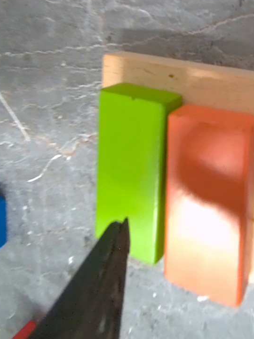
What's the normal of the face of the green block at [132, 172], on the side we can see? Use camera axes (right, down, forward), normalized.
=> x=-0.57, y=0.36, z=-0.74
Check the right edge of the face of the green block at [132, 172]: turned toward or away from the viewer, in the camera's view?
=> toward the viewer
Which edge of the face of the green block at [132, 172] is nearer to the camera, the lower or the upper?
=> the upper edge
